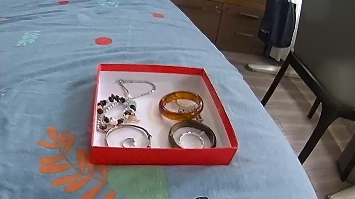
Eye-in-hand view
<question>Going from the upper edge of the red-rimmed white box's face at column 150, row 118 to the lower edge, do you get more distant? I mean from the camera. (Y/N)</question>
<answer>N</answer>
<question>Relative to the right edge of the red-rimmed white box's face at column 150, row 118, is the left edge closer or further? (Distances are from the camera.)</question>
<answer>closer</answer>
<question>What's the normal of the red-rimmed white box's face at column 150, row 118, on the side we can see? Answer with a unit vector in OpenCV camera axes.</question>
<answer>x=0.16, y=-0.78, z=-0.60</answer>
